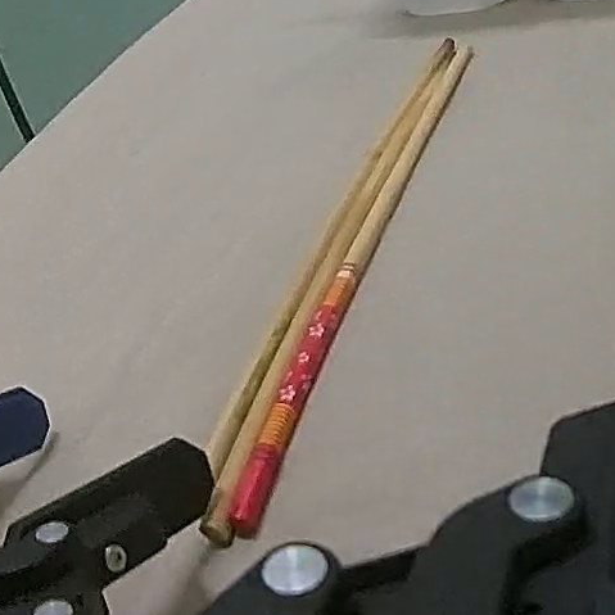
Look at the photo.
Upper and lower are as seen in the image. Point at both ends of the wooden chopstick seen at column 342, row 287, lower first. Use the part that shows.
column 234, row 533 and column 470, row 48
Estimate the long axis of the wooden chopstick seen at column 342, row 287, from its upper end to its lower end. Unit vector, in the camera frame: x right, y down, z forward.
[-0.37, 0.69, -0.62]
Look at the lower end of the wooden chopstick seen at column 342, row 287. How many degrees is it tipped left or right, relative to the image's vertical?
26° left.
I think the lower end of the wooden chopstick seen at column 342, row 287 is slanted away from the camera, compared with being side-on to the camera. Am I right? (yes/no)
No.
